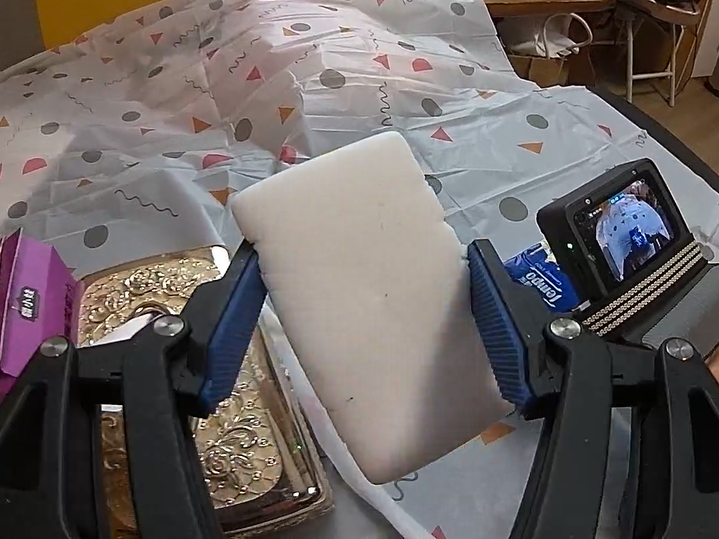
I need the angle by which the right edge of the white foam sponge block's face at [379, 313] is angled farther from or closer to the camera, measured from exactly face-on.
6 degrees farther from the camera
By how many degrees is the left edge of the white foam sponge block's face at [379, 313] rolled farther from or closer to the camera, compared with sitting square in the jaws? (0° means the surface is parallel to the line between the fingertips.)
3 degrees closer to the camera
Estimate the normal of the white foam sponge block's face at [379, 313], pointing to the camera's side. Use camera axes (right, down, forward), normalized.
(0.06, -0.09, -0.99)
